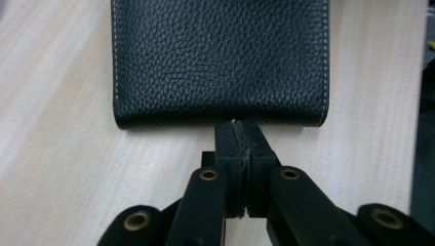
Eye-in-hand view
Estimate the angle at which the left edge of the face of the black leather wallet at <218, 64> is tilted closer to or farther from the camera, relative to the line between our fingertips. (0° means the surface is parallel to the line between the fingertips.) 0°
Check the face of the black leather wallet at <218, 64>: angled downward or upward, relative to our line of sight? up
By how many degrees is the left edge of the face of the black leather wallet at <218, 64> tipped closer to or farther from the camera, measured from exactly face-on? 0°
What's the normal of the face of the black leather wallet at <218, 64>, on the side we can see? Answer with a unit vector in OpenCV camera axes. x=-0.01, y=-0.11, z=-0.99
